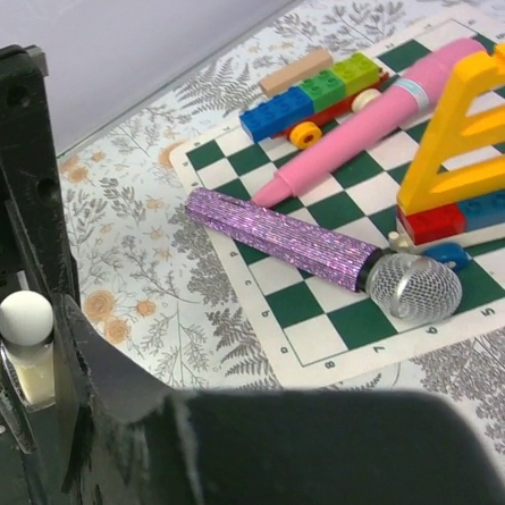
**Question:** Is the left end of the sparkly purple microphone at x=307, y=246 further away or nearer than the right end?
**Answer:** Further away.

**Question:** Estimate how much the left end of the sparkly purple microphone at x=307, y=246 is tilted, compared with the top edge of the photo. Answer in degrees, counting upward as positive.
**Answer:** 22

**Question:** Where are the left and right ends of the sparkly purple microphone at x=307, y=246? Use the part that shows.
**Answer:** x=188, y=197 and x=457, y=307

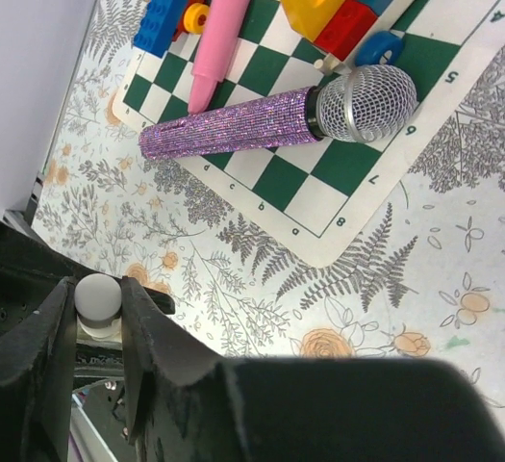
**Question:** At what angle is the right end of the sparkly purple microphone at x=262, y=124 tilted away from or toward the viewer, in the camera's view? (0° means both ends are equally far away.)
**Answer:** Toward by 36°.

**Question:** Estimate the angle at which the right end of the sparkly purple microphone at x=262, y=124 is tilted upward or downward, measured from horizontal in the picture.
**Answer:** Up by 10°.

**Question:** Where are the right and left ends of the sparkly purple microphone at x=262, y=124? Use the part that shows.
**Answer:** x=416, y=98 and x=140, y=145

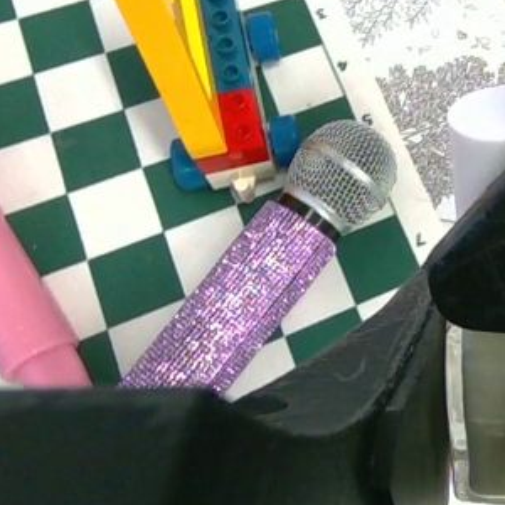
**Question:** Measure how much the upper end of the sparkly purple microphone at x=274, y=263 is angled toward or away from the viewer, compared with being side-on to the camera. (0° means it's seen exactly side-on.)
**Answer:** Away by 1°.

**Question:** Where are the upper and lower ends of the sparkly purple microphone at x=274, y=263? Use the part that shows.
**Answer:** x=377, y=133 and x=158, y=410

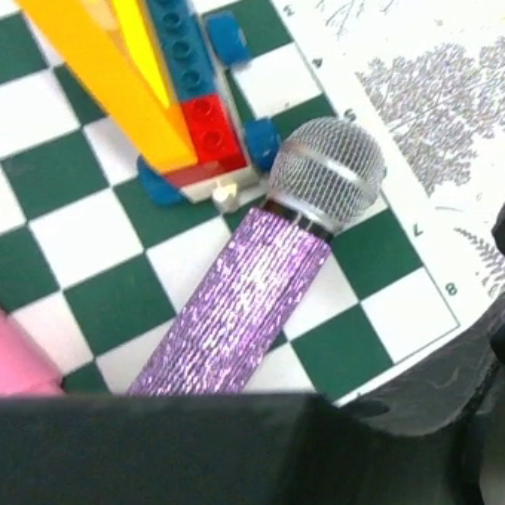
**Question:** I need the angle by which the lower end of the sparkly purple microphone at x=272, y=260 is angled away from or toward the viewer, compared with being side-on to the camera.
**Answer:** Away by 1°.

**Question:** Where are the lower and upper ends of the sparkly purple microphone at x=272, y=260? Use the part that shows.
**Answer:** x=170, y=411 and x=362, y=129

